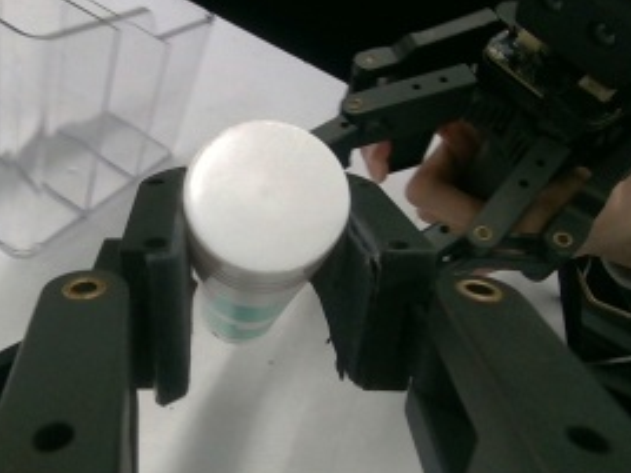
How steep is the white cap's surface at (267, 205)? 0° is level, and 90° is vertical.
35 degrees
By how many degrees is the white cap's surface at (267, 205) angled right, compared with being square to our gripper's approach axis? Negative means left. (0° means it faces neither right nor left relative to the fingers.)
-1
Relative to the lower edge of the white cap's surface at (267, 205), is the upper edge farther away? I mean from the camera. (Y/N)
Y
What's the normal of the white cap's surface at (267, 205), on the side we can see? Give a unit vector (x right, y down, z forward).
[0.17, -0.28, -0.94]
